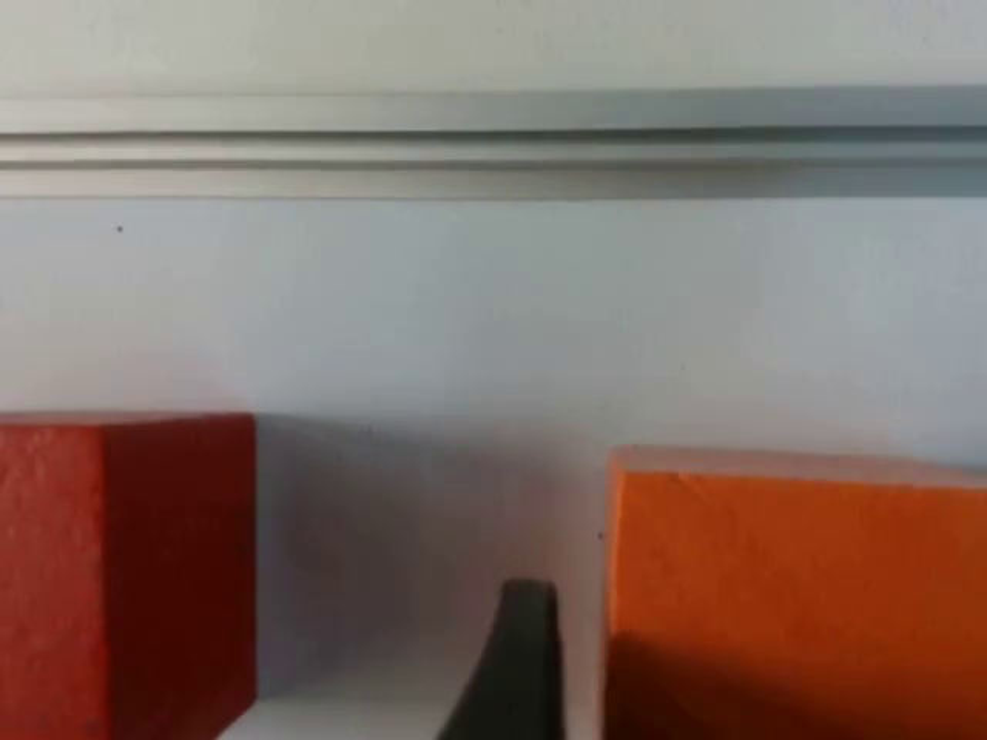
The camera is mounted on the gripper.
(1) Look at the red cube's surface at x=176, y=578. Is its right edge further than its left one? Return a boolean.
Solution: true
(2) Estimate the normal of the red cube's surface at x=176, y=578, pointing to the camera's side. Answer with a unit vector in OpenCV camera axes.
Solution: x=0.99, y=-0.02, z=-0.10
